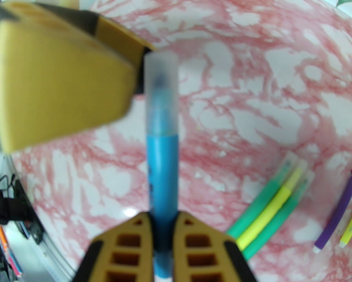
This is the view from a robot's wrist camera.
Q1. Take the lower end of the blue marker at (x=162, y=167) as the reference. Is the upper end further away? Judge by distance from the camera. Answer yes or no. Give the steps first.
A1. Ends: upper (x=162, y=51); lower (x=164, y=278)
Axis, lower to upper (right, down, forward): [0.00, -0.99, -0.16]
Result: no

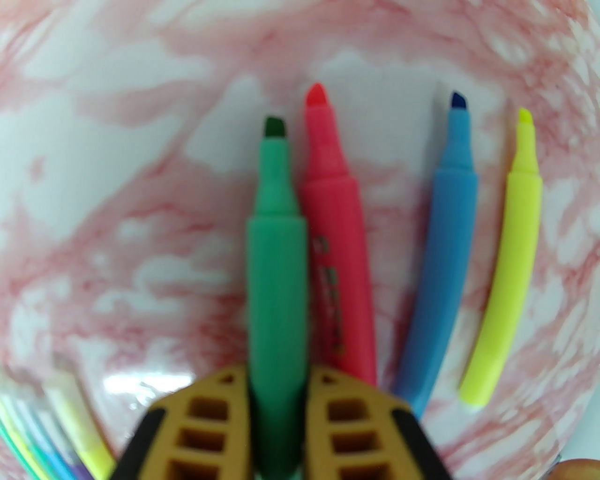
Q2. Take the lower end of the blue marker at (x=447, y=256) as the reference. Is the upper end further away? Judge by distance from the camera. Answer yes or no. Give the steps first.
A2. Ends: upper (x=458, y=92); lower (x=402, y=414)
Axis, lower to upper (right, down, forward): [0.12, -0.98, -0.12]
Result: no

